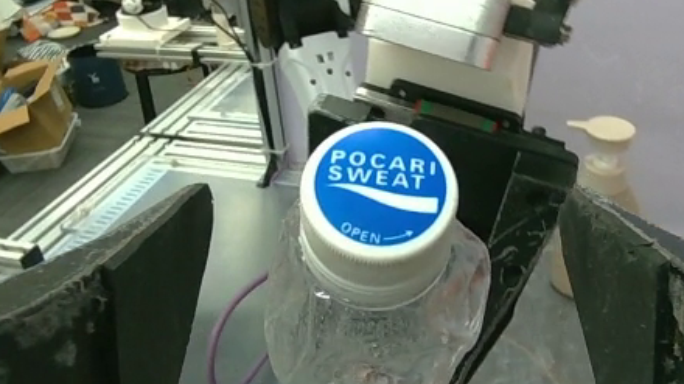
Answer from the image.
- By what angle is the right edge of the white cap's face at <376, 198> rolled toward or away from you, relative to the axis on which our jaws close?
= 2 degrees away from me
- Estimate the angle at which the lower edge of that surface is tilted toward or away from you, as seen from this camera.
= 25 degrees toward me
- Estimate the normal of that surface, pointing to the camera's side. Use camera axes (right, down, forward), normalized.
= [-0.03, -0.42, -0.90]
